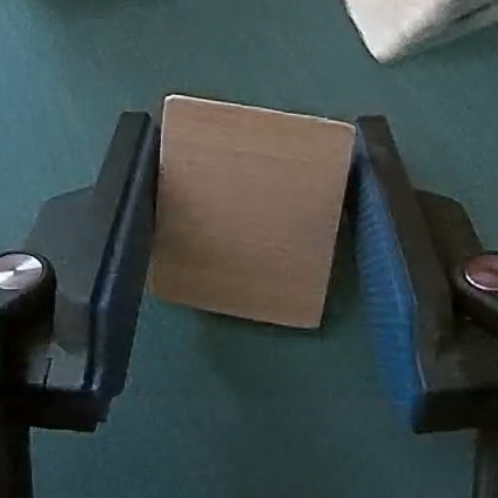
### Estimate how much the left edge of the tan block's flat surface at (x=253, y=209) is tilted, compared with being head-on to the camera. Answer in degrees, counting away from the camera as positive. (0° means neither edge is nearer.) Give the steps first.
Normal (right, down, forward): (-0.09, 0.46, -0.88)
Result: 5

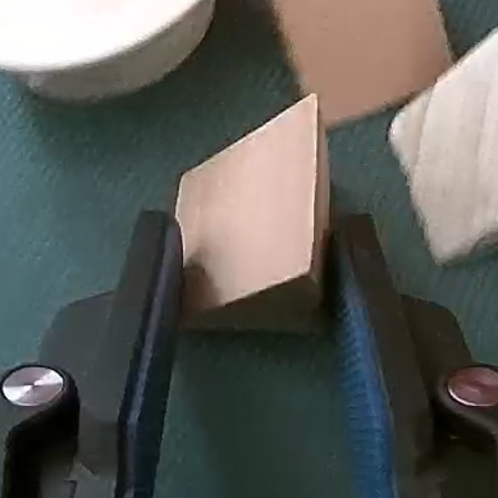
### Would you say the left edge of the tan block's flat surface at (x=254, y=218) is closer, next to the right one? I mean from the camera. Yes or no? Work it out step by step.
Normal (right, down, forward): (-0.68, -0.29, -0.67)
Result: no

